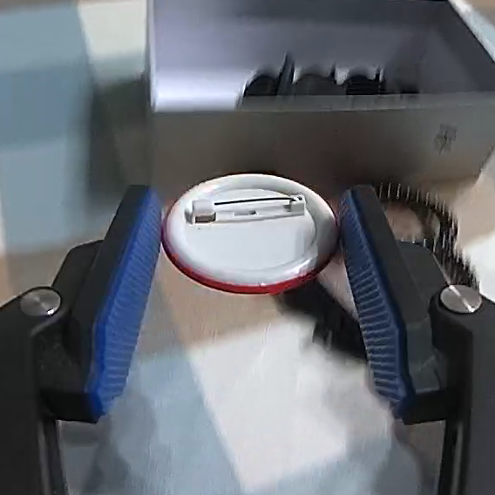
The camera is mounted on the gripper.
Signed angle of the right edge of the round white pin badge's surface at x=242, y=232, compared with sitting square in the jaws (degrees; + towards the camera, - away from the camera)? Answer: 1
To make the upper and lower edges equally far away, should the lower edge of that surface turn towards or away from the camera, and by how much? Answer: Turn it away from the camera by 36°.
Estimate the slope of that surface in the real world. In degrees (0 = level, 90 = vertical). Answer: 9°.
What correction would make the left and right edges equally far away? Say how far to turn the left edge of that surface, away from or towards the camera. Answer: Turn it towards the camera by 1°.
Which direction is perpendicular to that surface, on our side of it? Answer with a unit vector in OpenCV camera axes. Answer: x=0.00, y=-0.57, z=-0.82
